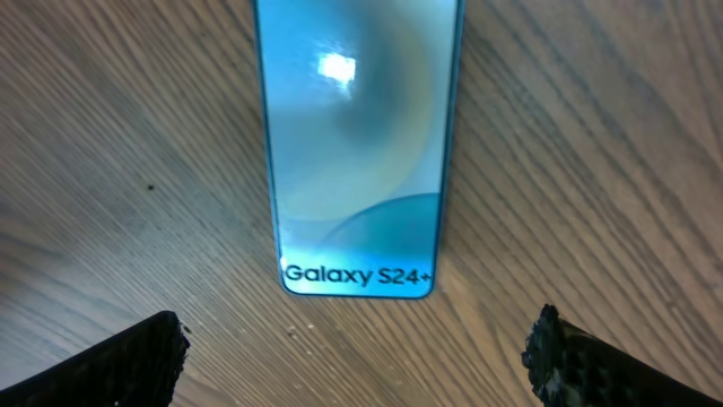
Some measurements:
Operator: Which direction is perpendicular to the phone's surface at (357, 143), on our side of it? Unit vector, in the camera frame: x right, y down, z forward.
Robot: (-0.06, 0.40, -0.92)
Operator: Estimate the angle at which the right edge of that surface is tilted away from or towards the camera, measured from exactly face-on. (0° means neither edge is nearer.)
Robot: Towards the camera by 4 deg.
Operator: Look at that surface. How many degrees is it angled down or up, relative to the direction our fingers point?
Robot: Up by 3 deg.
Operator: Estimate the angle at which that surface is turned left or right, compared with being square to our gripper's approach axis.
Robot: Left by 3 deg.
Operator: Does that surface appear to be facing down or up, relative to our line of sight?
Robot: Down.
